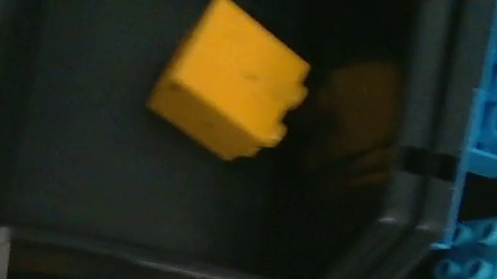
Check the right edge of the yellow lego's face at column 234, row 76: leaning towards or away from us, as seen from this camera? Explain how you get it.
Normal (right, down, forward): [0.41, -0.19, -0.89]
Result: away from us
